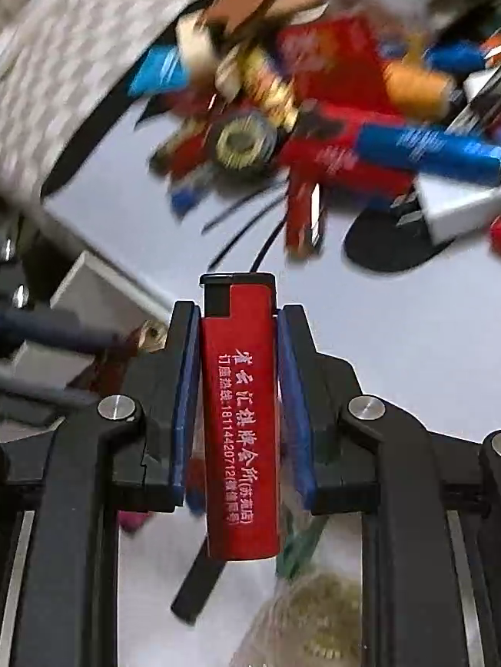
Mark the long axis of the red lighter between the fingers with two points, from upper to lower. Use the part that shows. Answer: column 234, row 273 and column 248, row 560
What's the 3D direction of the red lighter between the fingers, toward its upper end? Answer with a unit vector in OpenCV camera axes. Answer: (-0.05, -1.00, 0.02)
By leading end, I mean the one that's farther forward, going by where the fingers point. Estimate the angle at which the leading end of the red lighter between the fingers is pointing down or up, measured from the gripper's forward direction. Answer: Up by 57 degrees.
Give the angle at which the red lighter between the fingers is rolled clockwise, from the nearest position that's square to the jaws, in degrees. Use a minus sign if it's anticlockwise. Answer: -3
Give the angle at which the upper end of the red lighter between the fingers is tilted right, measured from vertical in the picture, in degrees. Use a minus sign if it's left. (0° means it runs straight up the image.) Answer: -3
